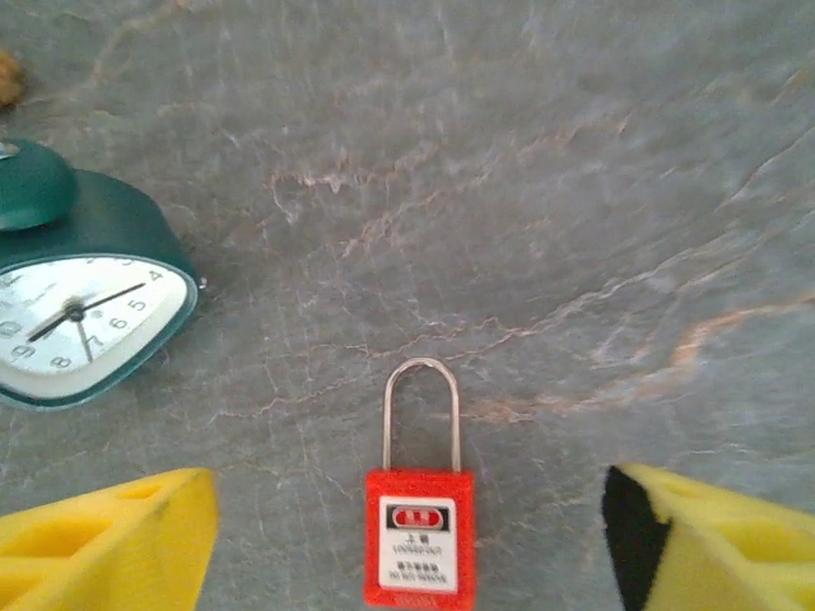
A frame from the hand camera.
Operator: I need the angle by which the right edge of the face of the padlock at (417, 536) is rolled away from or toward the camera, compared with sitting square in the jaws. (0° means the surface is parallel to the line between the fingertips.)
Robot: 10 degrees toward the camera.
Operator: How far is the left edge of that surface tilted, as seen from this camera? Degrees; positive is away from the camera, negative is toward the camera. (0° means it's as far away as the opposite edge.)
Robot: 10
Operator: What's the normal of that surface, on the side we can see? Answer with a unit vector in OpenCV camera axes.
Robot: (-0.18, -0.21, -0.96)
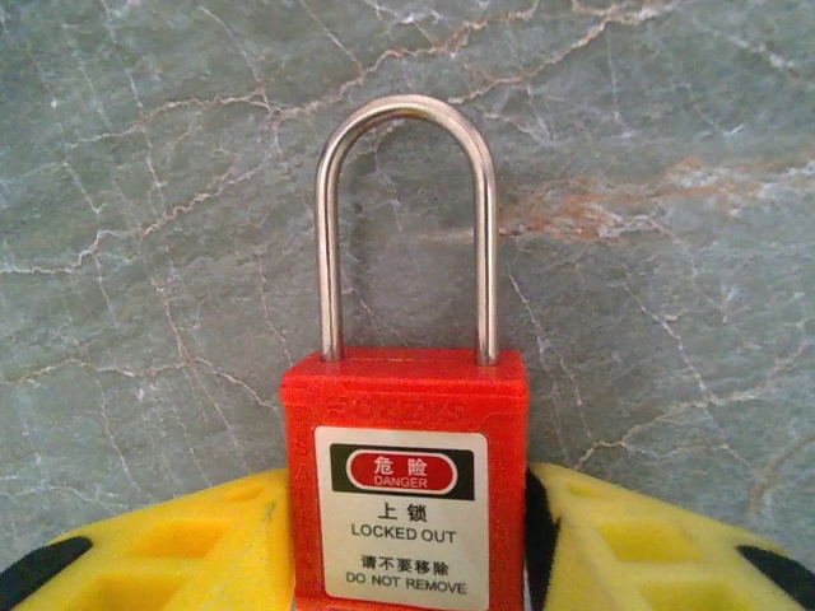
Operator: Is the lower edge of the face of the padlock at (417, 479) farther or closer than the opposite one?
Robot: Farther.
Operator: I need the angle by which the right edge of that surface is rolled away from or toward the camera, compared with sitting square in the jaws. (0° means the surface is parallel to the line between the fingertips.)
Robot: 11 degrees toward the camera.
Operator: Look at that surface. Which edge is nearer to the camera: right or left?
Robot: The right edge.
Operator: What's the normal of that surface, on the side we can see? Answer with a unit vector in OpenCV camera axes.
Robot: (-0.19, 0.15, -0.97)
